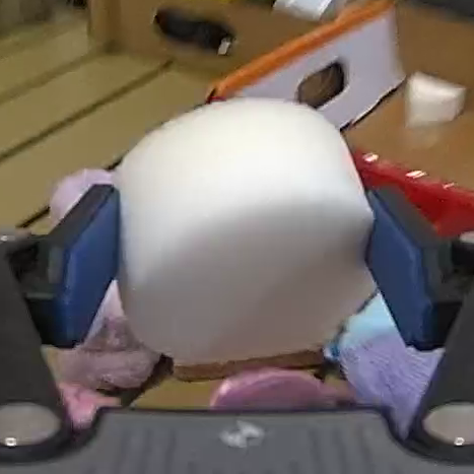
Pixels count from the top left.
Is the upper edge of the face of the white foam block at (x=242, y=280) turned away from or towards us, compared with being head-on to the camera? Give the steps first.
Normal (right, down, forward): x=0.16, y=0.69, z=-0.71
Result: towards us

